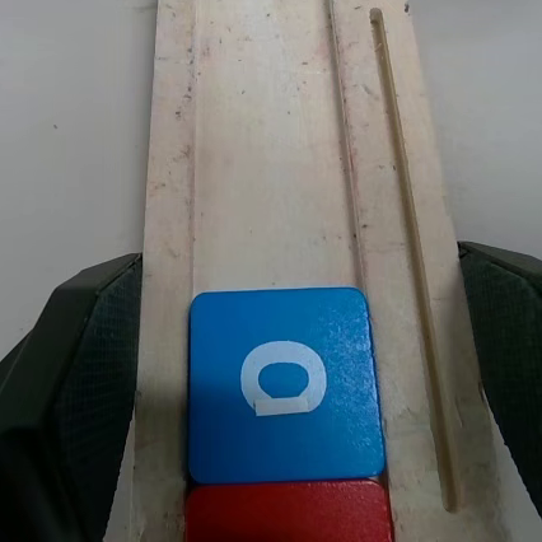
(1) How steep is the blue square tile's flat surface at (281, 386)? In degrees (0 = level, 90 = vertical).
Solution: 2°
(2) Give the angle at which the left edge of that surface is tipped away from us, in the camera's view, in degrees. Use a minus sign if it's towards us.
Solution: -4
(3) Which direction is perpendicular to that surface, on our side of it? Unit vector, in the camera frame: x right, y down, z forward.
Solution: x=0.04, y=-0.29, z=-0.96
